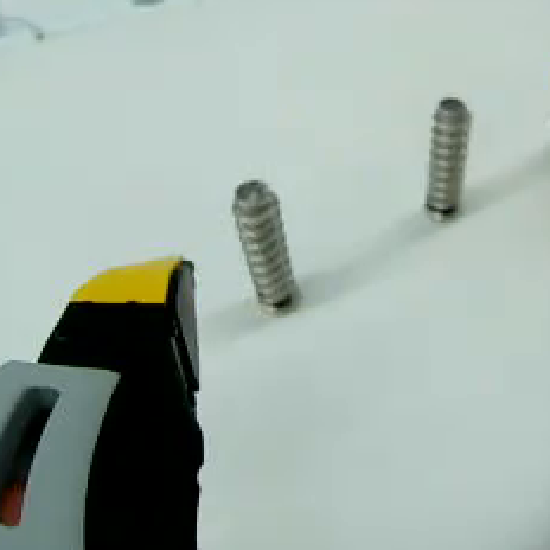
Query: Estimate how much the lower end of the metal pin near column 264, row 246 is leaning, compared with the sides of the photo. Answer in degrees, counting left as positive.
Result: -13
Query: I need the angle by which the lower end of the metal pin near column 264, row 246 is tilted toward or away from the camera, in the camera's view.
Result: Away by 49 deg.
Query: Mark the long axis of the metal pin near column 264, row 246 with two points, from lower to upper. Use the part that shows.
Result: column 281, row 311 and column 250, row 181
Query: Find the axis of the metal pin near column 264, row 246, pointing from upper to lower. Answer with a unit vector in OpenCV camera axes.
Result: (0.13, 0.62, 0.77)
